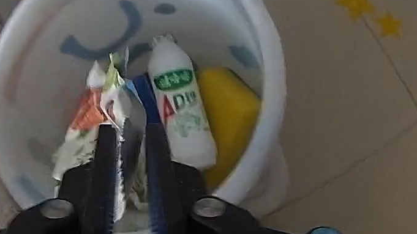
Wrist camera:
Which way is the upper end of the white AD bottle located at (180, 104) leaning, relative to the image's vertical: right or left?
Left
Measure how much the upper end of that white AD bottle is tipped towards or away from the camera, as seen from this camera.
Away from the camera by 19°
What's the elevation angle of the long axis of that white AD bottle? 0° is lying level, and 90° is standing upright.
4°
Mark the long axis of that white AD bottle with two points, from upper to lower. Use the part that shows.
(160, 36) and (200, 172)
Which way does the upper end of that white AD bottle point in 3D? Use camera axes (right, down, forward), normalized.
x=-0.30, y=-0.92, z=0.27
